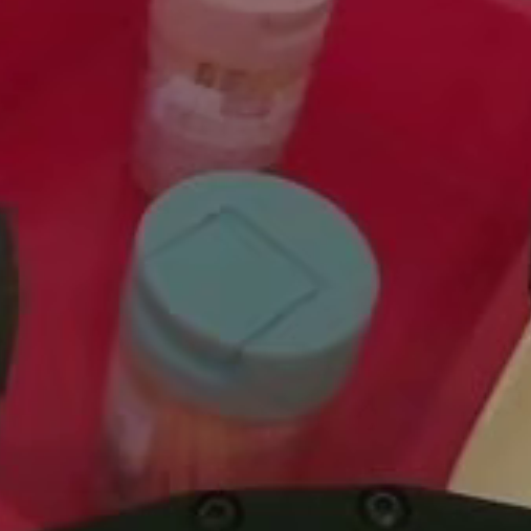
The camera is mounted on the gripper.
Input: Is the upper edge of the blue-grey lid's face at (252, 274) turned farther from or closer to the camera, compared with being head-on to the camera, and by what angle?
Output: 40 degrees farther
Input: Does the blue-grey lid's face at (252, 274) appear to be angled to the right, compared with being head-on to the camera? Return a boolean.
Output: True
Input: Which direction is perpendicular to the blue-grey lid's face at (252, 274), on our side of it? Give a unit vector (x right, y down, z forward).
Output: [0.18, -0.64, -0.75]
